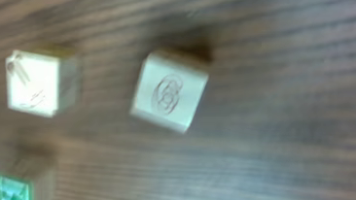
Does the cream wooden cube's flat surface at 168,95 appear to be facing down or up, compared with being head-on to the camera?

down

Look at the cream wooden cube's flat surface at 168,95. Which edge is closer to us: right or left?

right

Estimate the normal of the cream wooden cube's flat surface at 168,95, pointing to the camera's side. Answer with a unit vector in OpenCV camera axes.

x=-0.18, y=0.31, z=-0.93

